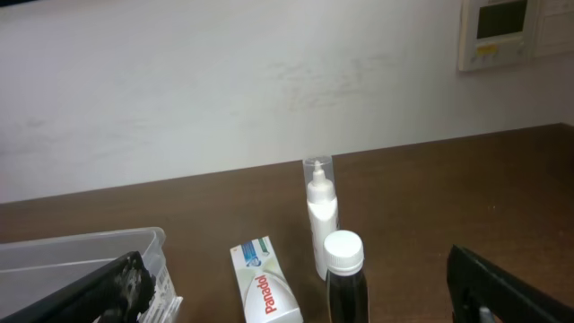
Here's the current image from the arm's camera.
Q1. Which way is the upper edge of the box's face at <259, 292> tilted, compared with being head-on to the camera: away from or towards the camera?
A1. away

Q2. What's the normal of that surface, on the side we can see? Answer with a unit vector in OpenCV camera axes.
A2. (-0.19, -0.88, -0.43)

